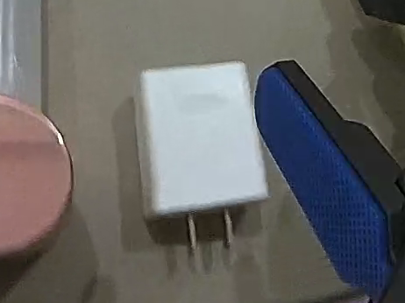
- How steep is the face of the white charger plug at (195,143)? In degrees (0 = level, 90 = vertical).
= 2 degrees.
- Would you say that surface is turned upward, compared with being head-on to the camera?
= Yes.
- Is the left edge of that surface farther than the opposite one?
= No.
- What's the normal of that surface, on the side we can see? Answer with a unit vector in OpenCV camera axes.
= (0.27, -0.22, -0.94)
